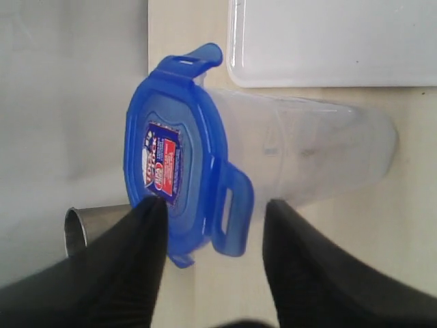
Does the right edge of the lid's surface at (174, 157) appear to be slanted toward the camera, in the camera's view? Yes.
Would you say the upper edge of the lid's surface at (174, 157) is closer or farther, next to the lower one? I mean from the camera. Closer.
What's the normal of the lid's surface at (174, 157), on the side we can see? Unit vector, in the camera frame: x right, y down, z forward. (-0.79, 0.10, -0.61)
